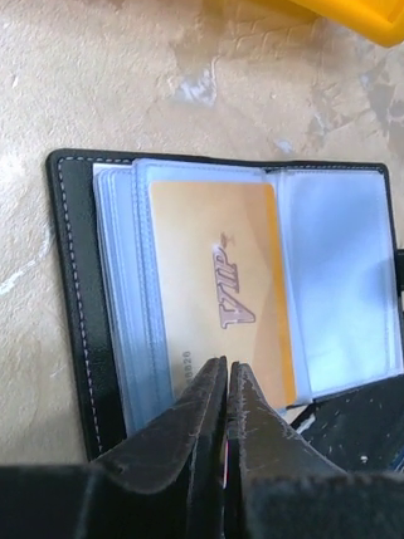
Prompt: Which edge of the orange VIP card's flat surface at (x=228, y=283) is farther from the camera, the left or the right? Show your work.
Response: Normal (right, down, forward): (0.55, -0.07, -0.83)
Result: the right edge

